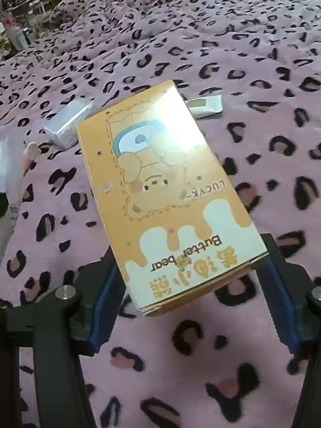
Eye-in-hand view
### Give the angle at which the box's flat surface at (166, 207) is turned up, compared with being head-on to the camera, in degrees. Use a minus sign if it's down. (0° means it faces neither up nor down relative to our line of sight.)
16

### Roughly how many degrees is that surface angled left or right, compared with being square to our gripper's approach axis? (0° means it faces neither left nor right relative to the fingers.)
left by 8°

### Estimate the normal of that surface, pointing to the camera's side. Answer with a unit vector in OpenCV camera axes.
[-0.20, -0.25, -0.95]

